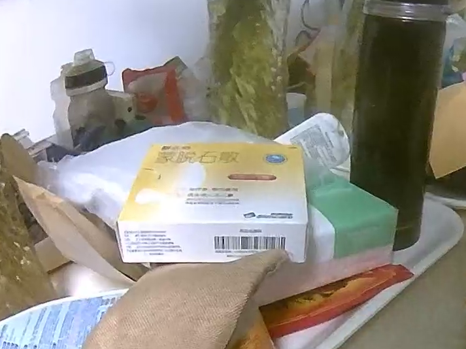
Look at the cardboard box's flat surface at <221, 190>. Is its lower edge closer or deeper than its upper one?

closer

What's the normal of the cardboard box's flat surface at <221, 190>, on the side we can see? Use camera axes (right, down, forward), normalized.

[0.00, -0.87, -0.49]

